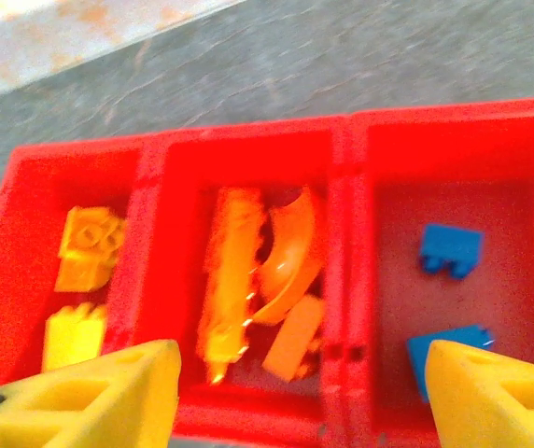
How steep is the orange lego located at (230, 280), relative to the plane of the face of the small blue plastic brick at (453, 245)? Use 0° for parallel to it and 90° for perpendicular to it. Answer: 4°
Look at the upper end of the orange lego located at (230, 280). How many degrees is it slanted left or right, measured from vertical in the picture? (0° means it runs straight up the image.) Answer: 9° right
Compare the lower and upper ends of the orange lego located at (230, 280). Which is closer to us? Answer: lower
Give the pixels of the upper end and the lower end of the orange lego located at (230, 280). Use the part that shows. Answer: (244, 187) and (214, 383)
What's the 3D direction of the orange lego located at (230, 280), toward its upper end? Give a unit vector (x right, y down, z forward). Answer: x=0.12, y=-0.94, z=0.32
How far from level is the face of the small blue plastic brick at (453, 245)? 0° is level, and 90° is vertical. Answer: 3°
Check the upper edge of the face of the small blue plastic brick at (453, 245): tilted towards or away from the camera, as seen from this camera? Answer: away
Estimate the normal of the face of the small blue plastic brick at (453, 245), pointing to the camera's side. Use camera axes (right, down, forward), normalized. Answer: x=-0.35, y=-0.27, z=-0.90
